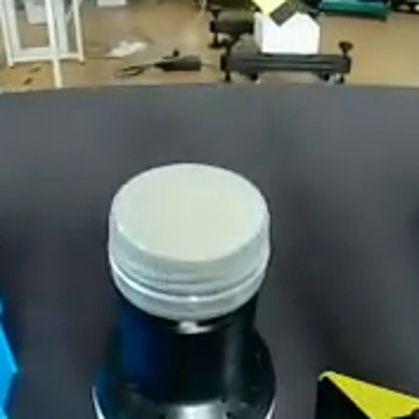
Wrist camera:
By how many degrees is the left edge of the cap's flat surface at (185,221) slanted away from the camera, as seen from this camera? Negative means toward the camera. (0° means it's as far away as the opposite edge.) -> 4
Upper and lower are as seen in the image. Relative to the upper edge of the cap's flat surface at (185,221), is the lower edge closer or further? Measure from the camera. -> closer
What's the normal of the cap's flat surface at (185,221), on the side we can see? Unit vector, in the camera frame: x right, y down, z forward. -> x=-0.02, y=-0.74, z=-0.67
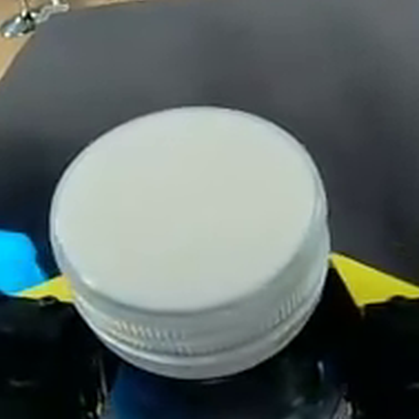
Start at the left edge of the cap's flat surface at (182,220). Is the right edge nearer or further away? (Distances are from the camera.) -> nearer
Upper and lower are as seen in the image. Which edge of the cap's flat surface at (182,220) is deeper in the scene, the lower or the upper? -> upper
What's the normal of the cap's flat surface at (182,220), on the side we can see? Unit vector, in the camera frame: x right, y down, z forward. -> x=-0.09, y=-0.46, z=-0.88
